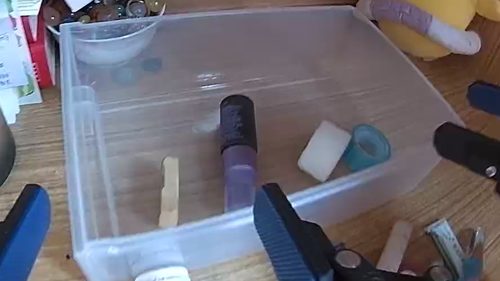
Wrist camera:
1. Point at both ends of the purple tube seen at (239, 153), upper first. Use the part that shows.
(236, 94) and (241, 211)
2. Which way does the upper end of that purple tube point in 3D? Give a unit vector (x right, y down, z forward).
(-0.07, -0.87, 0.48)
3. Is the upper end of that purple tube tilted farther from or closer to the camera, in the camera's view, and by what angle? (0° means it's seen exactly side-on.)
farther from the camera by 28 degrees
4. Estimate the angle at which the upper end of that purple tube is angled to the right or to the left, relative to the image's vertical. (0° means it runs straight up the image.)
to the left by 3 degrees
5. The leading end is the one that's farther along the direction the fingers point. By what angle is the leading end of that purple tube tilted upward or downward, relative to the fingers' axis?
upward by 39 degrees
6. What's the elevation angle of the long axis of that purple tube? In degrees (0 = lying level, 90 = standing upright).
9 degrees
